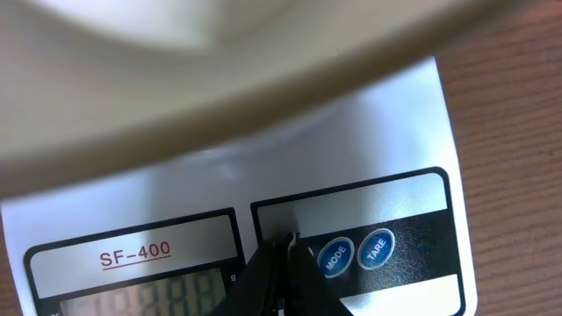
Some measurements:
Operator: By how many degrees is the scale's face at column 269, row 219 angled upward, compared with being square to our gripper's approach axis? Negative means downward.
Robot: 24
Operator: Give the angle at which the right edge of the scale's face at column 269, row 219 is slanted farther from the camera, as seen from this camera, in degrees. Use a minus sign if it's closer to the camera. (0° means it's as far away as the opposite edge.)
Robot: 1
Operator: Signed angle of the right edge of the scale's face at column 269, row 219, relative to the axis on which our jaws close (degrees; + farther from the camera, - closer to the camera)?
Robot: 4
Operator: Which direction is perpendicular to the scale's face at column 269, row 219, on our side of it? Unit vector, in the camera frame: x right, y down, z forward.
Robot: x=0.05, y=0.03, z=-1.00
